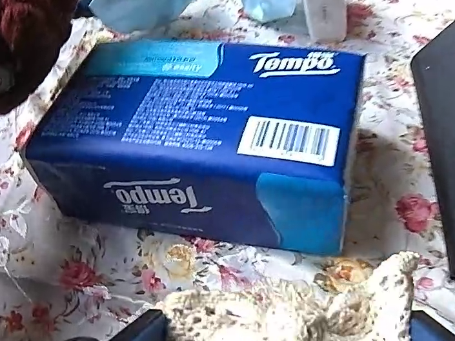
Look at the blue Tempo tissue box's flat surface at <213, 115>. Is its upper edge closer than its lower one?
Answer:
No.
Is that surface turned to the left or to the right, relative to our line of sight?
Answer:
Left.
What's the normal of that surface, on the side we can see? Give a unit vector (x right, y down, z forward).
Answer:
x=-0.15, y=-0.64, z=-0.75
